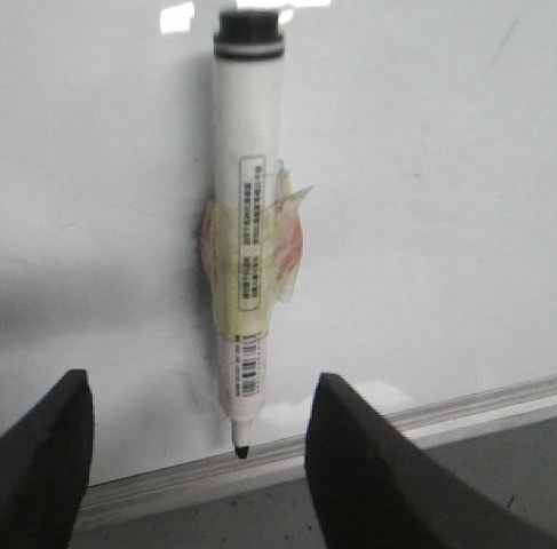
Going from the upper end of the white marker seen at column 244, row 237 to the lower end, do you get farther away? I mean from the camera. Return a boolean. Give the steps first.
Ends: lower column 240, row 458; upper column 249, row 10
Axis, upper to lower (right, down, forward): x=-0.05, y=0.83, z=0.55
Result: True
